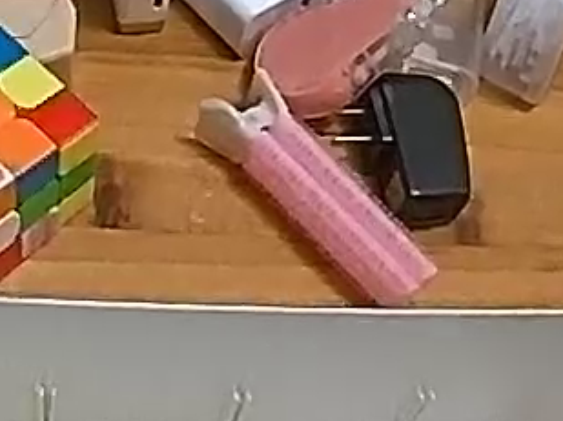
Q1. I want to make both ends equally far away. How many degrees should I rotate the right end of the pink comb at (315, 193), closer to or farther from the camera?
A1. Turn it farther from the camera by 14°.

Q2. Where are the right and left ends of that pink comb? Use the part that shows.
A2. (417, 294) and (212, 92)

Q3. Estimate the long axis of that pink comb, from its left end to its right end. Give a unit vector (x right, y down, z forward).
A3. [0.68, 0.69, -0.25]

